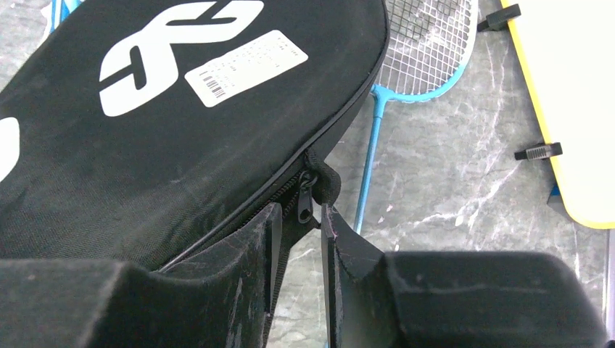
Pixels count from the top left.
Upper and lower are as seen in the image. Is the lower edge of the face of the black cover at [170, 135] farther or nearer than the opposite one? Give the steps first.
Normal (right, down, forward): (-0.02, -0.44, -0.90)
Result: Nearer.
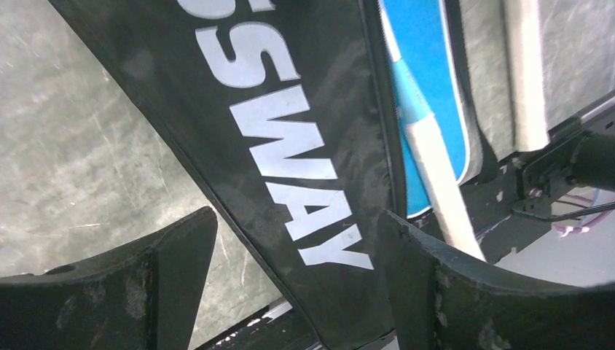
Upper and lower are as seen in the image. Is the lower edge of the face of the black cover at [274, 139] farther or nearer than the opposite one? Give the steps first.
Normal (right, down, forward): (0.22, 0.29, -0.93)
Result: Farther.
